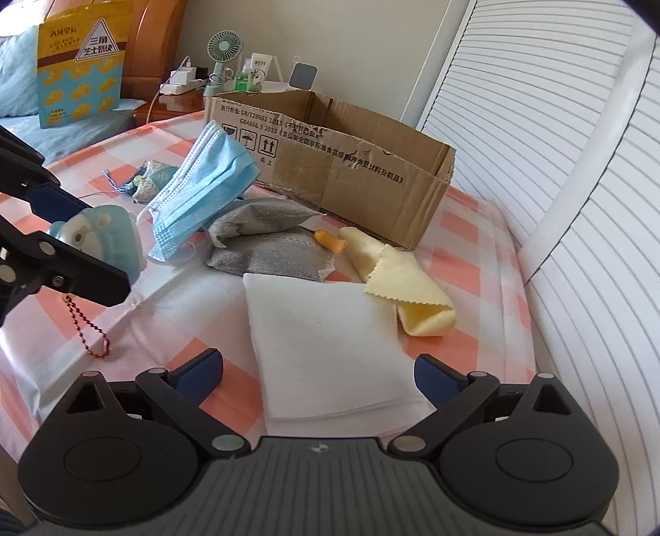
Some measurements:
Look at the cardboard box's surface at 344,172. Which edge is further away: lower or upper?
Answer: lower
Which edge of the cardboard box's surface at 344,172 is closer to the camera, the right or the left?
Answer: right
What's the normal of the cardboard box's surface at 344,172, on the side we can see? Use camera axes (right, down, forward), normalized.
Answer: [-0.38, 0.52, -0.77]
